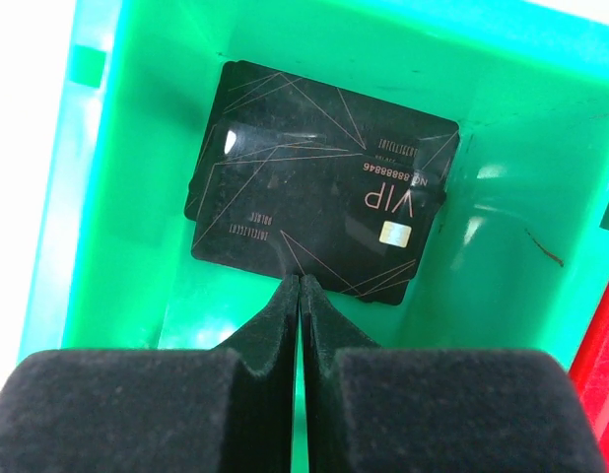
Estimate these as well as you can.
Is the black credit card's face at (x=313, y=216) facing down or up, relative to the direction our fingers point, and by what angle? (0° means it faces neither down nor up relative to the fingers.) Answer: up by 43 deg
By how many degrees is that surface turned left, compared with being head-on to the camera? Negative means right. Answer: 0
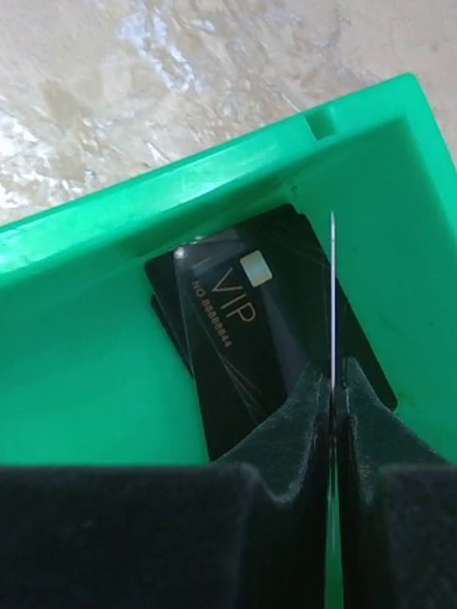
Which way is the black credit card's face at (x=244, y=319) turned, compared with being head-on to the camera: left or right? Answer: right
